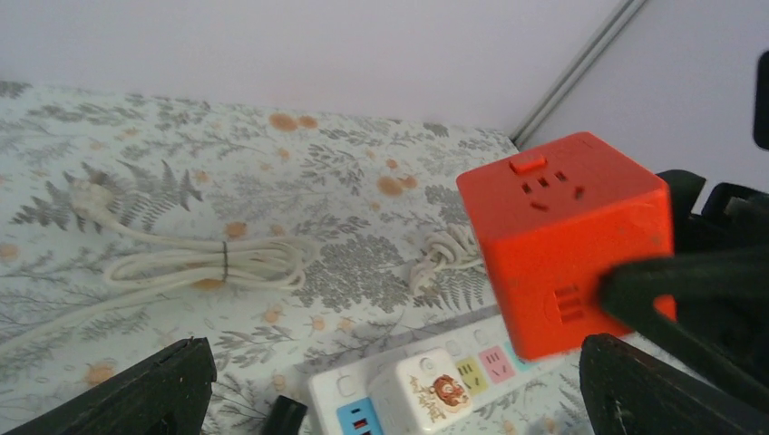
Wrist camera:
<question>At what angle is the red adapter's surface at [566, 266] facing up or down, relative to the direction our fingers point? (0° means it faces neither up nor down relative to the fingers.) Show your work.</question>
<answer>Normal (right, down, forward): [-0.07, 0.45, -0.89]
Fingers: [0.02, -0.42, 0.91]
Result: Down by 2°.</answer>
